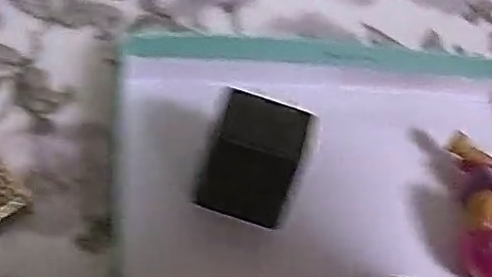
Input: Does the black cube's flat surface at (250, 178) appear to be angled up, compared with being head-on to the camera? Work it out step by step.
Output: Normal (right, down, forward): x=-0.23, y=0.73, z=-0.65
Result: Nope.
